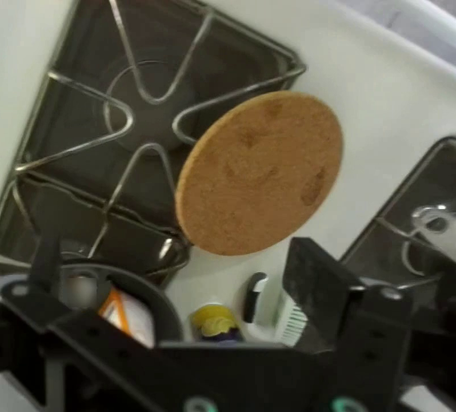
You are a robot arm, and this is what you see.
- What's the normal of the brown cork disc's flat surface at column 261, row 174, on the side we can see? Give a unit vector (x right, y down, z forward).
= (0.48, 0.52, -0.71)
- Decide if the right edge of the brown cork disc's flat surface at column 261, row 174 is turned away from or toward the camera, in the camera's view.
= Away.
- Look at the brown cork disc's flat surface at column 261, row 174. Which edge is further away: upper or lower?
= Lower.
